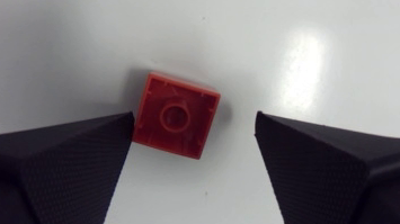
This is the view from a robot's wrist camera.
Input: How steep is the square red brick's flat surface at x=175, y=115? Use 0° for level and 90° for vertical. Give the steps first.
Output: Normal (right, down, forward): x=-0.02, y=0.23, z=-0.97
Up: x=0.07, y=0.25, z=-0.97
Result: 5°.
